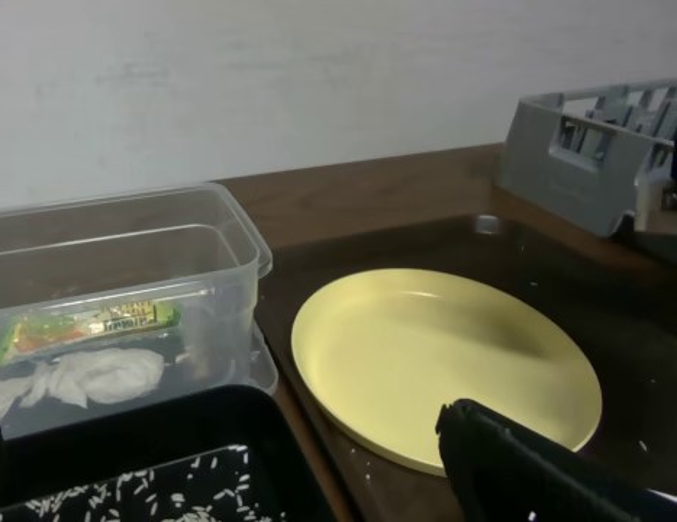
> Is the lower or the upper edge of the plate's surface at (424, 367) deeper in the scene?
The upper edge.
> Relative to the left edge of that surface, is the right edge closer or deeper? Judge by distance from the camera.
Deeper.
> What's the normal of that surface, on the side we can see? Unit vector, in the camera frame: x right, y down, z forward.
[0.09, -0.84, -0.54]
